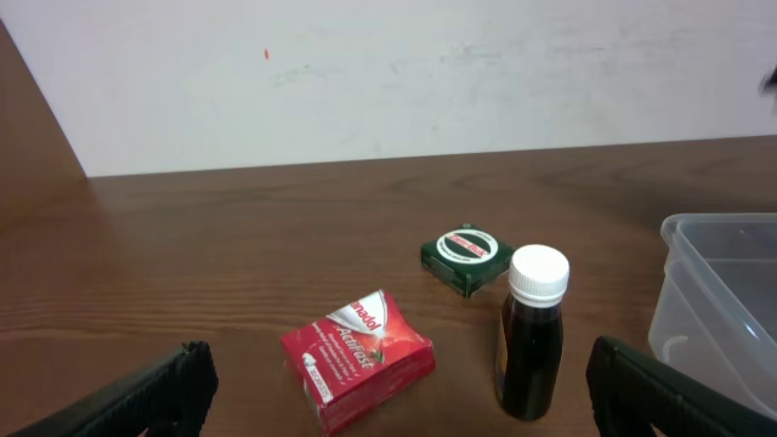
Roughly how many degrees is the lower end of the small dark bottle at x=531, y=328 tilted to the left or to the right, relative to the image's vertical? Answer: 7 degrees left
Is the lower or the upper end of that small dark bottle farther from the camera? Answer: lower
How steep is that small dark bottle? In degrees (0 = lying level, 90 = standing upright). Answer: 83 degrees
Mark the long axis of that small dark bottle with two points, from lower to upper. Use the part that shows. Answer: x=520, y=419 and x=541, y=245
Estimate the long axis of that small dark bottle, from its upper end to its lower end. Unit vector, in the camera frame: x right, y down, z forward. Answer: x=0.06, y=0.91, z=0.42
